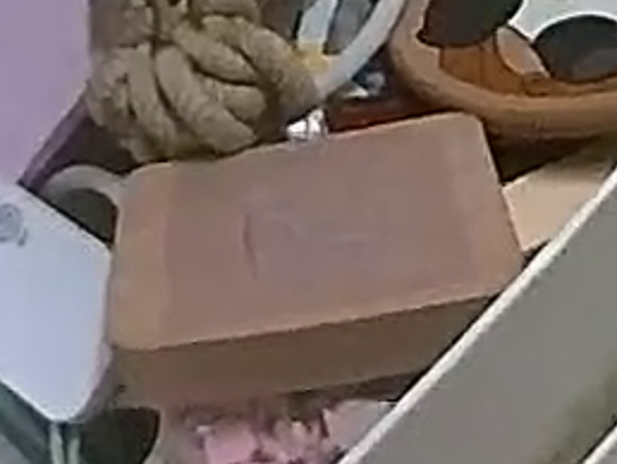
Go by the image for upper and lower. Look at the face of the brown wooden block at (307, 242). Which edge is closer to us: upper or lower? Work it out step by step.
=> Normal (right, down, forward): x=-0.19, y=-0.80, z=-0.56
Result: Lower.
